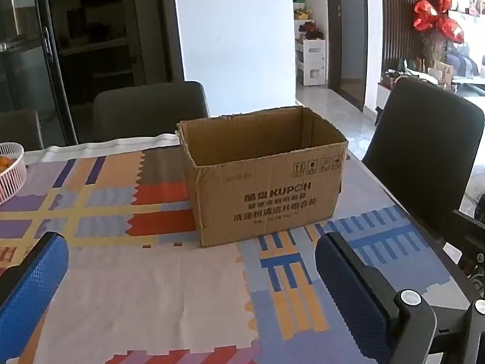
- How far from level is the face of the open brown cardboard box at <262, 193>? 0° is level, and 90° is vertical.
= 86°.
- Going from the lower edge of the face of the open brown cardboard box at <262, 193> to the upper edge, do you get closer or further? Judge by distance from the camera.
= Closer.
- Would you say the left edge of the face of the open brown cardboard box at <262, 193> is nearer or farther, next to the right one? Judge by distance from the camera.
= Nearer.
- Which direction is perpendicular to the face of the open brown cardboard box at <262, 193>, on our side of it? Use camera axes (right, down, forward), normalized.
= (0.28, 0.58, -0.77)
